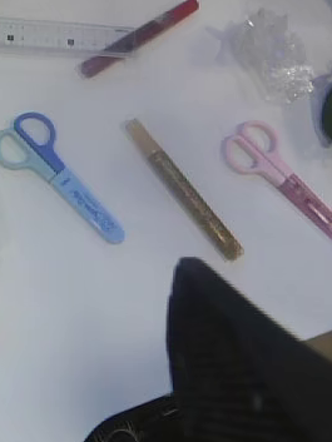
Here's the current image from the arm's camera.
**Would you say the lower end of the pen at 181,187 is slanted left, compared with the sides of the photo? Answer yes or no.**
no

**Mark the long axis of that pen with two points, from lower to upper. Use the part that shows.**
237,258 and 128,121

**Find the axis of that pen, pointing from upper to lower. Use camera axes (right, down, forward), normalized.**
x=0.60, y=0.80, z=0.02

